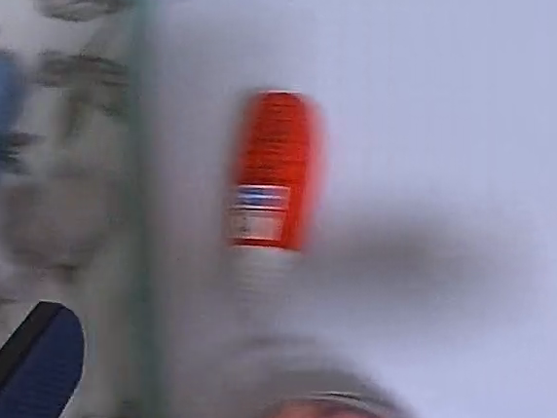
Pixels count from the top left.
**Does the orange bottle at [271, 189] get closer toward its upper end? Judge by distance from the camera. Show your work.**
Ends: upper [285, 91]; lower [258, 287]
Axis, lower to upper (right, down, forward): x=0.13, y=-0.97, z=0.20
Result: no

